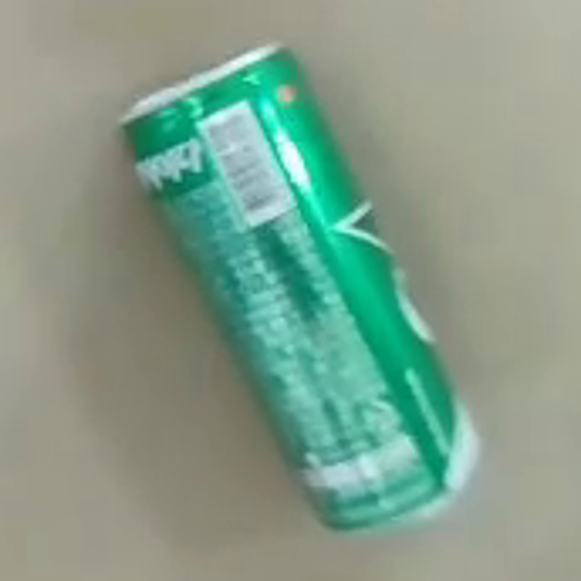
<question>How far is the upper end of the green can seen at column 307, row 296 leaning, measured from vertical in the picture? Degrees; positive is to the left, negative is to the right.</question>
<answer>25</answer>
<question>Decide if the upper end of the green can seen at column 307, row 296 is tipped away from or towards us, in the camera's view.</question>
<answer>towards</answer>
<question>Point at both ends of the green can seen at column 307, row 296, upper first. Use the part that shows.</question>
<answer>column 200, row 69 and column 416, row 522</answer>
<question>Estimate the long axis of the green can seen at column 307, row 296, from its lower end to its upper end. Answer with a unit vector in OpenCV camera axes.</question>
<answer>x=-0.42, y=-0.89, z=-0.18</answer>
